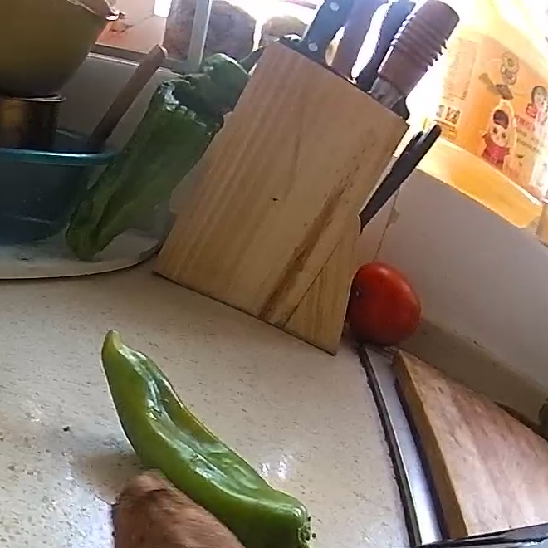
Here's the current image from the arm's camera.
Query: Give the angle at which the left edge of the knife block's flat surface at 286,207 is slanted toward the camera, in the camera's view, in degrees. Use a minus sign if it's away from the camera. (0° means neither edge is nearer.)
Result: -5
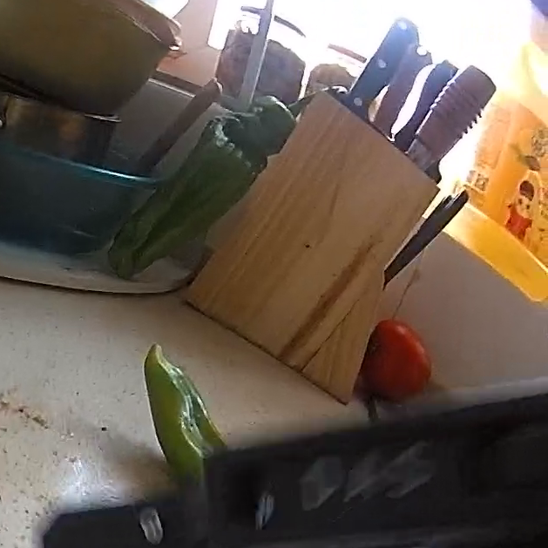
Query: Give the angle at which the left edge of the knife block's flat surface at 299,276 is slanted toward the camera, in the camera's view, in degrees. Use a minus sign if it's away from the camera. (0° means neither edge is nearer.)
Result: -7
